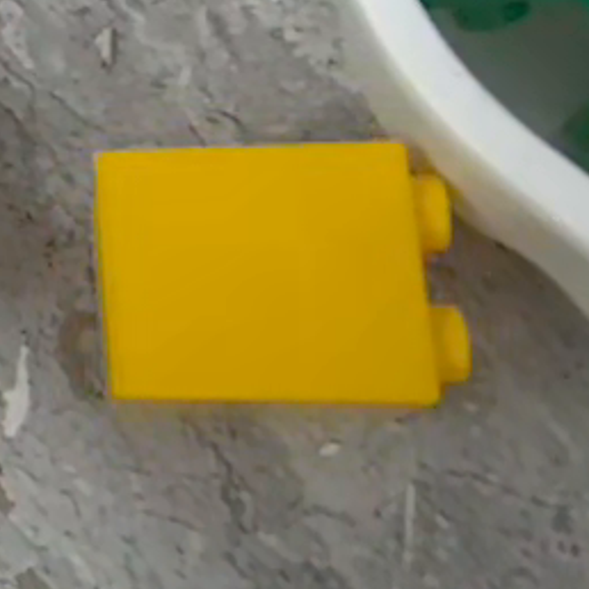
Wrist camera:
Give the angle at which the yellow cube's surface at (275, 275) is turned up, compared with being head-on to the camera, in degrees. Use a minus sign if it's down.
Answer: 9
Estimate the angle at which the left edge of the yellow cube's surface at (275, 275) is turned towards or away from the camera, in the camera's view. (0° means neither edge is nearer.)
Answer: Towards by 6 degrees
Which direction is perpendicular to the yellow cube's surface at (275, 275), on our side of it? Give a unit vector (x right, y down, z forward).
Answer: [0.11, -0.14, -0.98]
